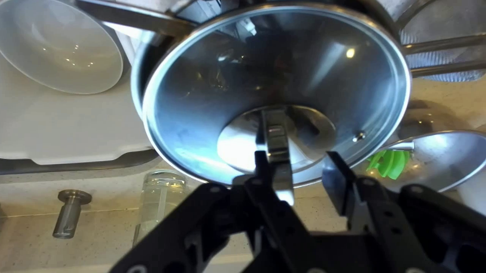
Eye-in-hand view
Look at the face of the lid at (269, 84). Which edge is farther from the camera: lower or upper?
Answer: Lower
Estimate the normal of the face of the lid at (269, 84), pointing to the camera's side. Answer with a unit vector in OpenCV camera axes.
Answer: [0.02, 0.68, -0.73]
